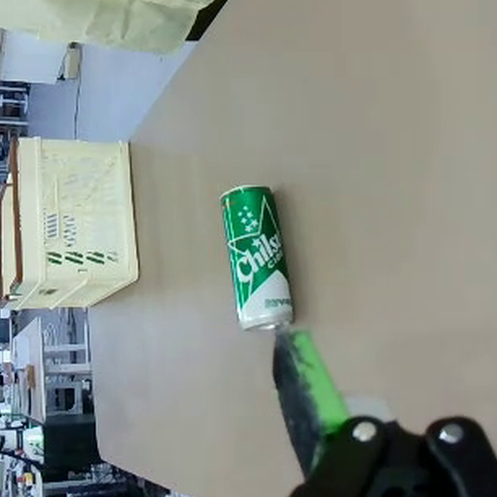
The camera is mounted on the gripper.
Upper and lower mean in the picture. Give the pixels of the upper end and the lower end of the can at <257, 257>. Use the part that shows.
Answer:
<241, 186> and <271, 327>
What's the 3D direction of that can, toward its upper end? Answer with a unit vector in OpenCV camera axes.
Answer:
x=-0.20, y=-0.96, z=0.22
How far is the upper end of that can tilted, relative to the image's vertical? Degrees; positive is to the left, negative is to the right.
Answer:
12
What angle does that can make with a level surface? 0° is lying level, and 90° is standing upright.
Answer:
3 degrees
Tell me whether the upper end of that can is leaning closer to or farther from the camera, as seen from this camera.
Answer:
Farther
